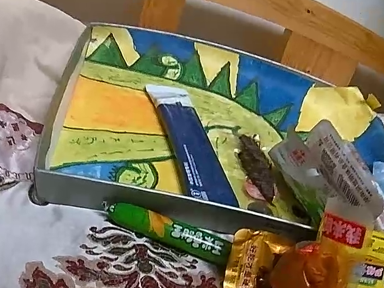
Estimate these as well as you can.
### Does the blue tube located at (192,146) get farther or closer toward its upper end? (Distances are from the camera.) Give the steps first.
Ends: upper (160,79); lower (222,215)
Axis, lower to upper (right, down, forward): (-0.29, -0.68, 0.67)
Result: farther

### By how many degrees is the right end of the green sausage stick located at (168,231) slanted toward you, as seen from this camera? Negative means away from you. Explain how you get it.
Ends: right (229,255); left (107,208)
Axis, left to right (right, down, forward): (0.94, 0.34, -0.01)
Result: 0

